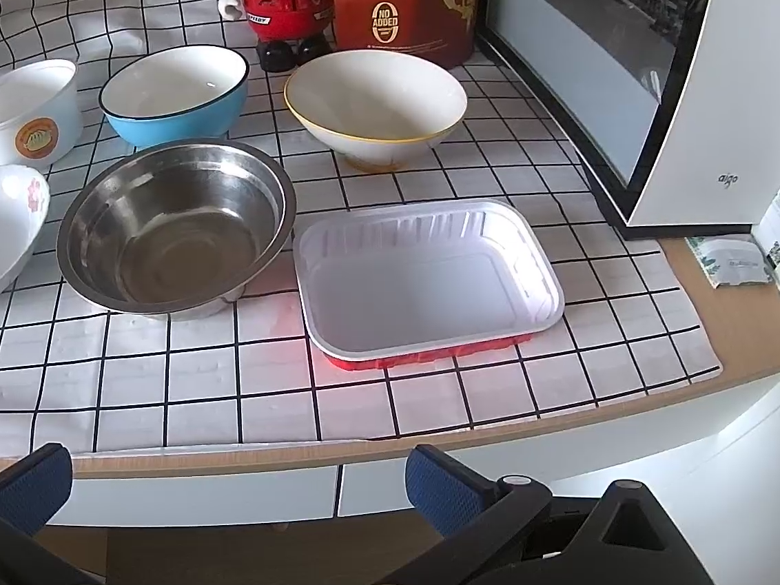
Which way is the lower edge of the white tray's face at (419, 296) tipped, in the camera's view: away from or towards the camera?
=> towards
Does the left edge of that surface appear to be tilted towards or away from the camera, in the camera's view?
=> towards
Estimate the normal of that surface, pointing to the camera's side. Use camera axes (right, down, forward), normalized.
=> (0.10, -0.54, -0.83)
